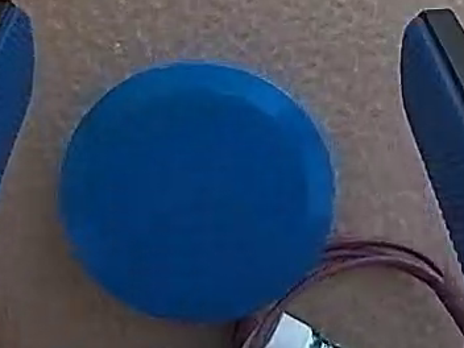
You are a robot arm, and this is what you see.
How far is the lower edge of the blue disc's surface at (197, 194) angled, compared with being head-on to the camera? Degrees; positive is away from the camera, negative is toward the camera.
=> 9
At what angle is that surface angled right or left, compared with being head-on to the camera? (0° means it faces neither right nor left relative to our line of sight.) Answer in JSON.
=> {"direction": "right", "degrees": 3}
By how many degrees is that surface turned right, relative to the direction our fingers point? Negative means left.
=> 4
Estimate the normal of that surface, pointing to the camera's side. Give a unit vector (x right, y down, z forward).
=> x=0.09, y=0.12, z=-0.99
